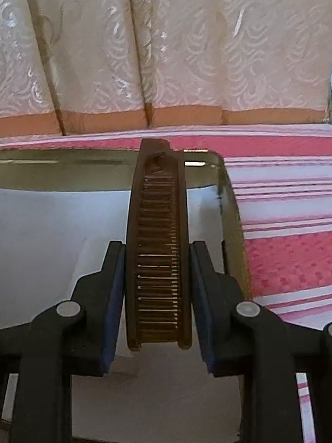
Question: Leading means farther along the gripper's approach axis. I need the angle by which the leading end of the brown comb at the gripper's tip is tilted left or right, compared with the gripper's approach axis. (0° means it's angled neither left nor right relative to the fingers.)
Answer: Right by 1 degree.

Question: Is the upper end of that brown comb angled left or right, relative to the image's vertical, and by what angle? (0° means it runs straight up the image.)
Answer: Right by 1 degree.

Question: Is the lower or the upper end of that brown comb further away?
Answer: Upper.

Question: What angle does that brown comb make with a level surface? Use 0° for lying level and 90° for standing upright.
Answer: 17 degrees.

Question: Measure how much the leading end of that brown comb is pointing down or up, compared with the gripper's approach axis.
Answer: Up by 34 degrees.

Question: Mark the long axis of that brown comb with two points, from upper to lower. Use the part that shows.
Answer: 158,138 and 155,350

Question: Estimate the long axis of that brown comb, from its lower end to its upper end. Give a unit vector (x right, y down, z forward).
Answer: x=-0.01, y=-0.85, z=0.53

